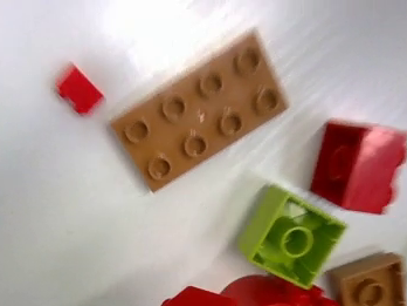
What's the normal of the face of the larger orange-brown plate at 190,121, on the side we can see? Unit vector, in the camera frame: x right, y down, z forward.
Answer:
[0.18, 0.13, -0.97]
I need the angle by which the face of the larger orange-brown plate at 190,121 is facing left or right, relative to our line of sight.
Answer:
9° right.
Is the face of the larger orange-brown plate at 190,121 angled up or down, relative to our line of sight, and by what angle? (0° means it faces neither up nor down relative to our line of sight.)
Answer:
4° down.
